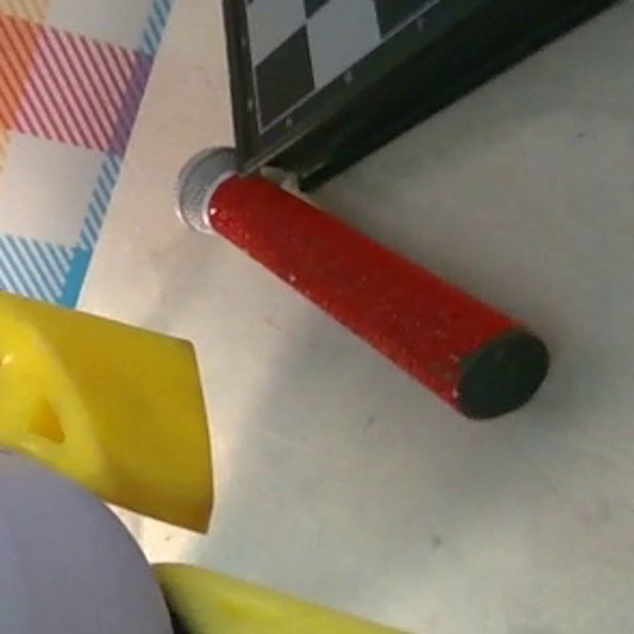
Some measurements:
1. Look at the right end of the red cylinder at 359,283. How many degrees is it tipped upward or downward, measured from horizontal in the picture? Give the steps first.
Ends: right 532,395; left 209,186
Result: downward by 33 degrees
